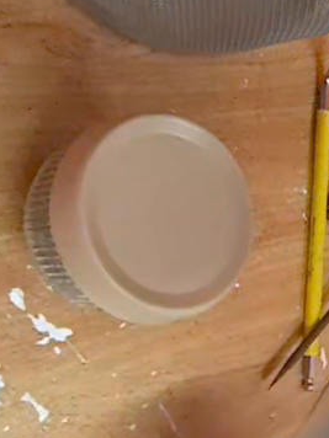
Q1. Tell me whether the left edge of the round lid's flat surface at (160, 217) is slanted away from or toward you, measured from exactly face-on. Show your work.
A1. Normal (right, down, forward): x=0.47, y=-0.12, z=-0.88
Result: toward me

